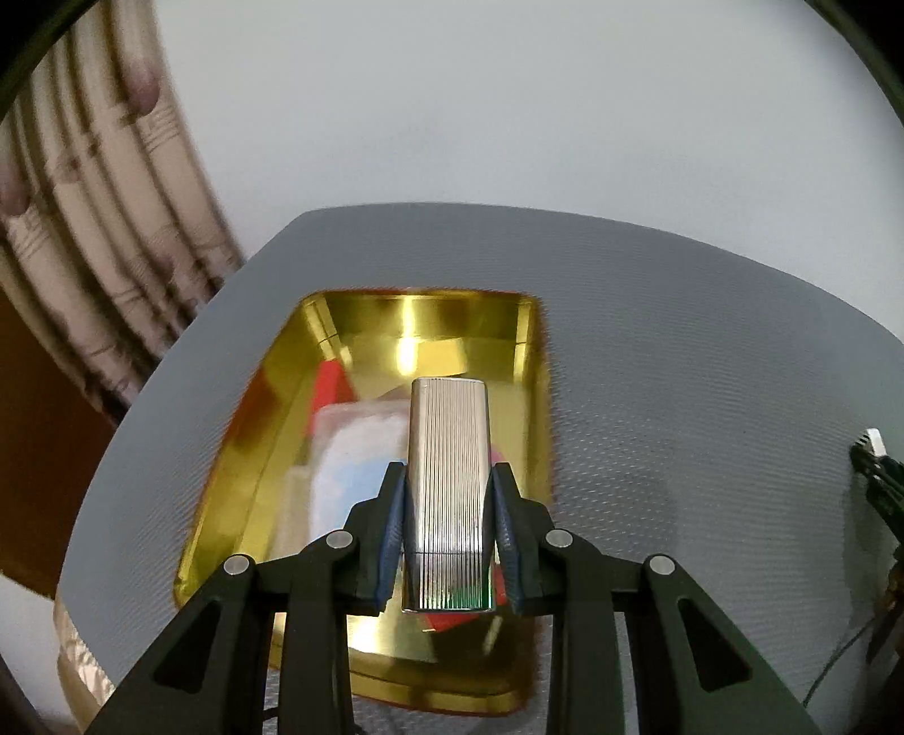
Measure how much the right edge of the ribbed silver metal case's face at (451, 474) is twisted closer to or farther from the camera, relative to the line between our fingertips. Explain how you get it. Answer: Normal (right, down, forward): (-0.01, -0.53, -0.85)
Line between the fingertips: (1.00, 0.01, 0.02)
Result: closer to the camera by 2°
